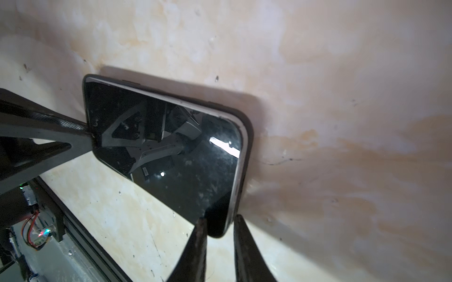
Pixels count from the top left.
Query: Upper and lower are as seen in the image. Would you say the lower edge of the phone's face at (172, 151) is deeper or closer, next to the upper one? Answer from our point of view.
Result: Deeper
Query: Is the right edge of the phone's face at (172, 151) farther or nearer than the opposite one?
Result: Nearer
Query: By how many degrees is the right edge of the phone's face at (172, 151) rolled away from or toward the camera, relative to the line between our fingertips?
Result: Toward the camera by 28°
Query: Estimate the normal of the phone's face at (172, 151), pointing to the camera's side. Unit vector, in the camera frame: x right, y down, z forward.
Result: (-0.43, 0.28, -0.86)
